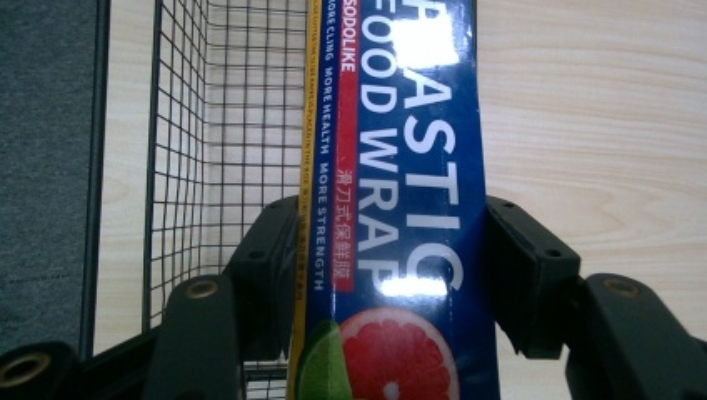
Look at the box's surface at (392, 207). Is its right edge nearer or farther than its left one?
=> Farther
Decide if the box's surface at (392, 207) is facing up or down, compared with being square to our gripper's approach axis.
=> Up
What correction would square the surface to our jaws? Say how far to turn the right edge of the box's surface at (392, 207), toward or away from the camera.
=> Turn it 11 degrees toward the camera
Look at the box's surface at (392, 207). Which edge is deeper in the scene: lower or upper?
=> Upper
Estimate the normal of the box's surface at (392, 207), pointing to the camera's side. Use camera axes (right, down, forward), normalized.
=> (0.18, -0.27, -0.95)
